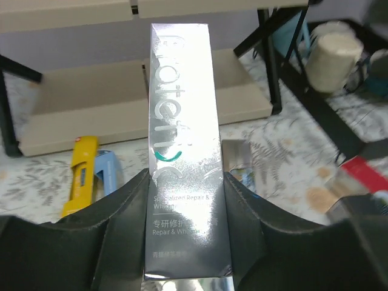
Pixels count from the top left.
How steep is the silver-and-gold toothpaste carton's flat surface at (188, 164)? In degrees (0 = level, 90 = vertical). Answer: 17 deg
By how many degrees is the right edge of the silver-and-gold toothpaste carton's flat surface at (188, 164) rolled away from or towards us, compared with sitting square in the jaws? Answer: away by 4 deg
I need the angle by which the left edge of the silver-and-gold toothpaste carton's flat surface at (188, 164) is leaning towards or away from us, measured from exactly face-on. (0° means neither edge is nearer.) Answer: towards by 4 deg
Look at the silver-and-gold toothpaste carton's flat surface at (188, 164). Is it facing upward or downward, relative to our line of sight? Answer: up
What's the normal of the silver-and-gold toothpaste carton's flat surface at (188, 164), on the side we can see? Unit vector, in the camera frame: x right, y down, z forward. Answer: x=0.08, y=-0.39, z=-0.92
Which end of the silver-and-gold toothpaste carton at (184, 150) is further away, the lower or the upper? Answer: upper
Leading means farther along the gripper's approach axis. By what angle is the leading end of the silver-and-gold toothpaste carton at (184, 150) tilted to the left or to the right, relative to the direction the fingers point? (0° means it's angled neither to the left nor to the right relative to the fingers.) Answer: left by 2 deg
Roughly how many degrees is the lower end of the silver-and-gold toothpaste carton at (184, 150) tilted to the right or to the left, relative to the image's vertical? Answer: right by 2 deg
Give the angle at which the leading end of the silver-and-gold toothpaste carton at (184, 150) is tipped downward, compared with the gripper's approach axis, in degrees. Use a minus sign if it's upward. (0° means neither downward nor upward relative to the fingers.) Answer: -17
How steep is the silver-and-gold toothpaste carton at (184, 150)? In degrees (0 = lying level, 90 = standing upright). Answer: 17 deg
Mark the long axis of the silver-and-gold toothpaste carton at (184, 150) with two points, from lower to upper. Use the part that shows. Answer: (188, 278) and (180, 23)
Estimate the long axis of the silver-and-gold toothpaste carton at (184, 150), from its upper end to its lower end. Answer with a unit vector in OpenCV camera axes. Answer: x=0.04, y=0.92, z=-0.39
